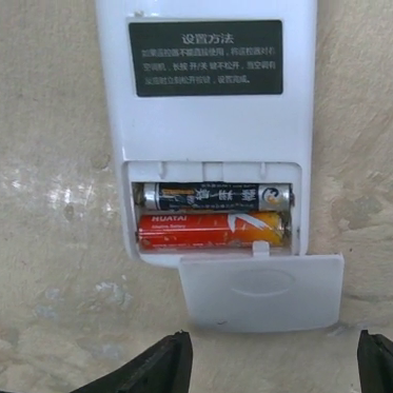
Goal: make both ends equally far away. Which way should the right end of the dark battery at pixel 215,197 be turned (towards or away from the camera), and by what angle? Turn it 8 degrees away from the camera
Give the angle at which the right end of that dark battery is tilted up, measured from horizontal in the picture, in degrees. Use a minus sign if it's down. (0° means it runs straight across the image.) -2
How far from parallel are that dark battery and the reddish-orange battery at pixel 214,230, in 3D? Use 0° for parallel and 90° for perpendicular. 6 degrees
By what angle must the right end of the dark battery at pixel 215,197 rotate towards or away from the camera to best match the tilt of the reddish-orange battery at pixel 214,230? 0 degrees
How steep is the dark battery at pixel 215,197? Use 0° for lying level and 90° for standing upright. 1 degree
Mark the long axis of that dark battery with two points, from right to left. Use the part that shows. 292,200 and 136,195
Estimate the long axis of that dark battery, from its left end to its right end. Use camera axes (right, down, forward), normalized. [0.98, 0.02, -0.18]
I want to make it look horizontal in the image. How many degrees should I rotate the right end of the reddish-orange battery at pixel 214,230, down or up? Turn it 4 degrees down
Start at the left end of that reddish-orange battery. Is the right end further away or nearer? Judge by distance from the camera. Nearer
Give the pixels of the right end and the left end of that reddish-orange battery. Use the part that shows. 288,225 and 137,236
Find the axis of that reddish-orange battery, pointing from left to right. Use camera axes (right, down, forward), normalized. [0.98, -0.08, -0.18]
